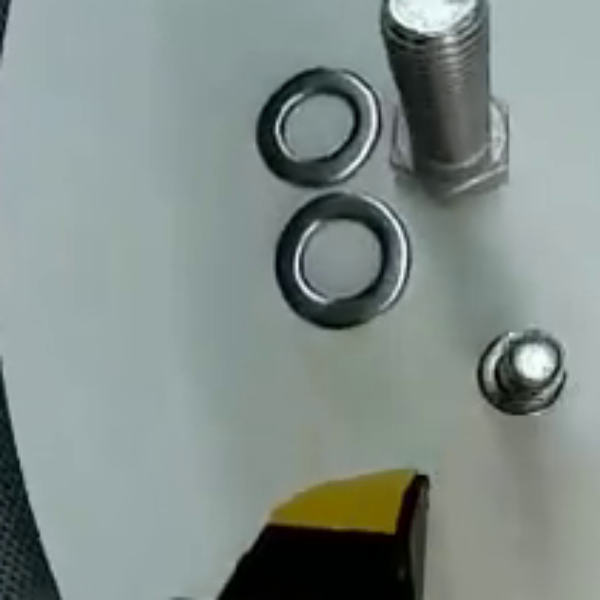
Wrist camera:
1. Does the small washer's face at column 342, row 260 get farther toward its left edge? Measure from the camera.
Yes
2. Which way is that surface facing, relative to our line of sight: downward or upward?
Upward
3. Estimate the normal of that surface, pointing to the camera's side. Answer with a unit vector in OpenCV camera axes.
[-0.31, -0.17, -0.94]
